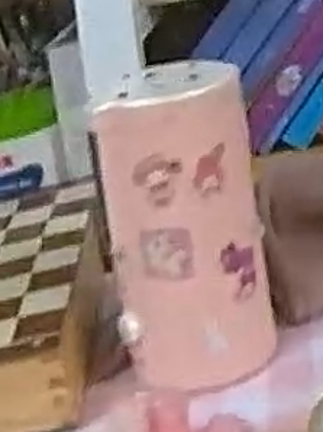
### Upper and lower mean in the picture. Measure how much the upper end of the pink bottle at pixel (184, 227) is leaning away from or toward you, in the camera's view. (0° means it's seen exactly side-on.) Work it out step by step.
Ends: upper (162, 65); lower (214, 389)
Axis, lower to upper (right, down, forward): (-0.18, -0.93, -0.31)
Result: Toward me by 20 degrees

